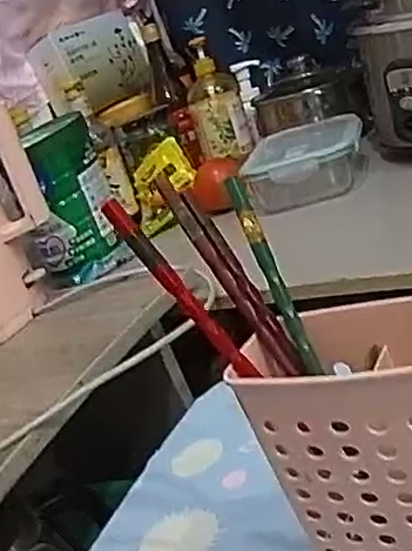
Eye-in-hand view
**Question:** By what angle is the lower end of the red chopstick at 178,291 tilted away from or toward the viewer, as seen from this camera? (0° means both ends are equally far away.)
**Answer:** Away from the viewer by 7 deg

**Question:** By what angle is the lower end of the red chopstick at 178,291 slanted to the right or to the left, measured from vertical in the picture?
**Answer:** To the right by 40 deg

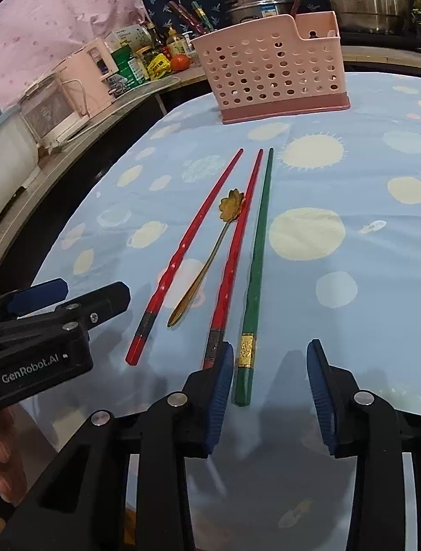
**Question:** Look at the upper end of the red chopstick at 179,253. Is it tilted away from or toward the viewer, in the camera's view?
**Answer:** Away from the viewer

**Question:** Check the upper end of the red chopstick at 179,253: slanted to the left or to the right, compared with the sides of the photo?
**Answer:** To the right

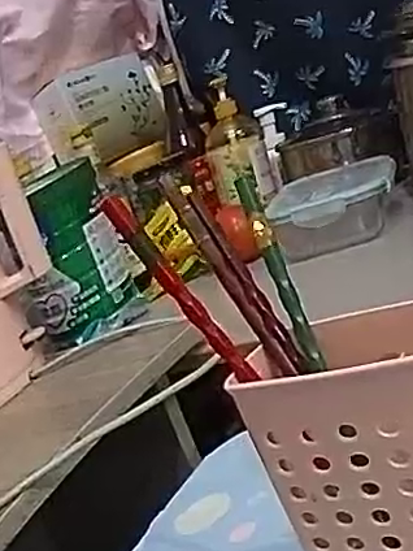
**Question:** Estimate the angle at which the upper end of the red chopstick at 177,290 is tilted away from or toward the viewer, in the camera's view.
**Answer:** 0 deg

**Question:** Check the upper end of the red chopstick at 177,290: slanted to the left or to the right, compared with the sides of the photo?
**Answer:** To the left

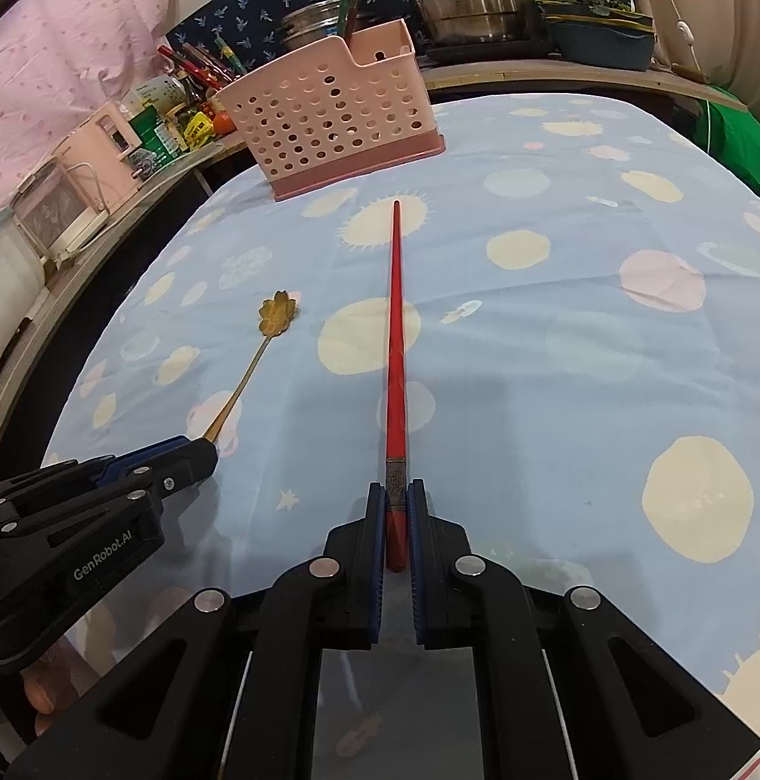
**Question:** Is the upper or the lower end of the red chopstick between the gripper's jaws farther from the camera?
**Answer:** The upper end

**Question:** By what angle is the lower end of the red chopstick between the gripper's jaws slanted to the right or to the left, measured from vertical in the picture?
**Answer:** 0 deg

